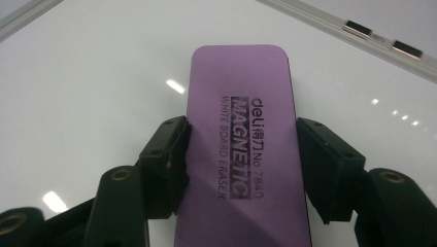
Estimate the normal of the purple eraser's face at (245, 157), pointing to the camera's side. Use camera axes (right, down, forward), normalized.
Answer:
x=-0.05, y=-0.37, z=-0.93
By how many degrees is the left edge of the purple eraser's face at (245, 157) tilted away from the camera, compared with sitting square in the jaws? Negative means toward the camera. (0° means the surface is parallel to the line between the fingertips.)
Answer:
3
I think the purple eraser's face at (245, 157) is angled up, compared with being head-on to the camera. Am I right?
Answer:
Yep
